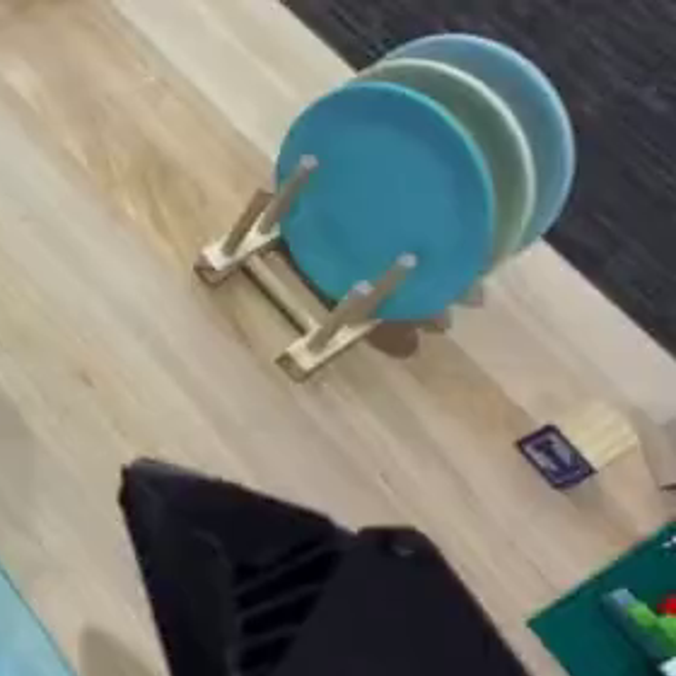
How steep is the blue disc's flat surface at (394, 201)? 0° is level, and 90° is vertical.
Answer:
81 deg.
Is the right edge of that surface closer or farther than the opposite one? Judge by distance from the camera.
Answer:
Closer.
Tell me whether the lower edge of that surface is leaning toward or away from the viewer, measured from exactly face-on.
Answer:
Away.
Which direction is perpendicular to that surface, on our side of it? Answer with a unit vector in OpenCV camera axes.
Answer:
[-0.62, 0.37, -0.69]
